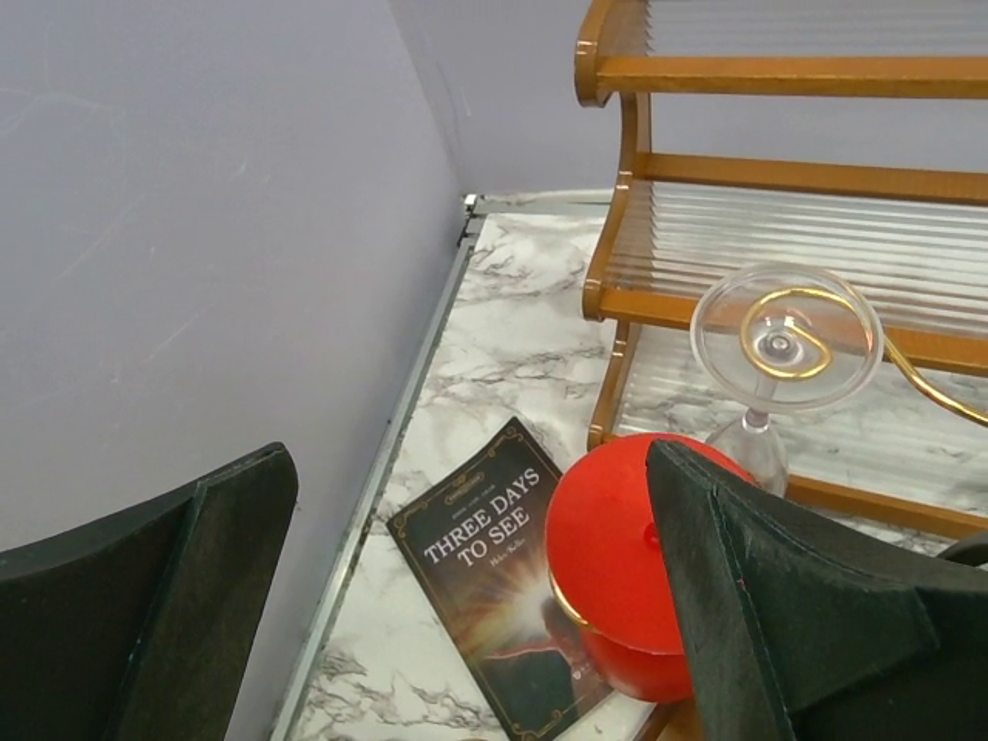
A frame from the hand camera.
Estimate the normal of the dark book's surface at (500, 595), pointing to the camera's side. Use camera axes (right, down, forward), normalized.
[-0.28, -0.49, -0.83]
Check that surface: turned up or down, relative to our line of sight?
Up.
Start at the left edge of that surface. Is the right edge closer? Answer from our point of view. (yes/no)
Yes.
